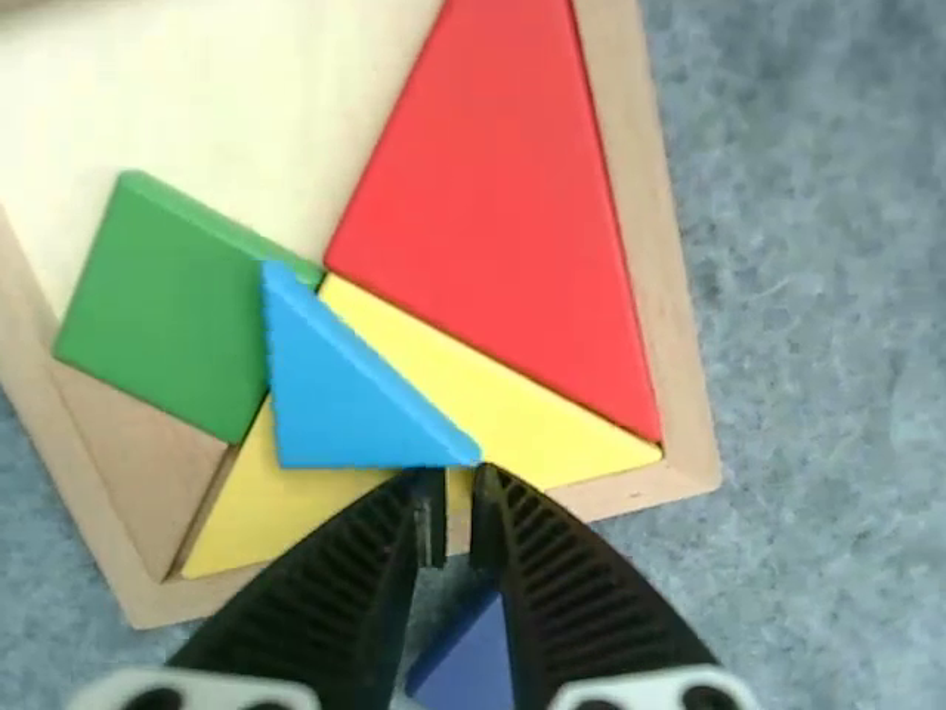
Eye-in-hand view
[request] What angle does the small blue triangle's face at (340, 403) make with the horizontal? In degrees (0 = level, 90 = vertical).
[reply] 2°
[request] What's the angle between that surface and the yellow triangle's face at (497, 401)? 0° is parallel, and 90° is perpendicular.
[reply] 2°
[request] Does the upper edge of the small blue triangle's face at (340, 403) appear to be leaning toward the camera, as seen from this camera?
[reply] Yes
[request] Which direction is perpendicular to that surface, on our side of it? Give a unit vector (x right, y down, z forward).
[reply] (-0.02, 0.31, -0.95)
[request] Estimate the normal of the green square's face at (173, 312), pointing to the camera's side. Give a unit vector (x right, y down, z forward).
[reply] (-0.03, 0.30, -0.95)
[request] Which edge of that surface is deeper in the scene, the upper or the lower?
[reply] The lower edge
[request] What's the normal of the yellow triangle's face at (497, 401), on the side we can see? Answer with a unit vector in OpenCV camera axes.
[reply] (0.01, 0.29, -0.96)
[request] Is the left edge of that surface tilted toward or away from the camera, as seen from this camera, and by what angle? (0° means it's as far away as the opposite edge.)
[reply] 3° toward the camera
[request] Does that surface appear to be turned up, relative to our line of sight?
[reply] No
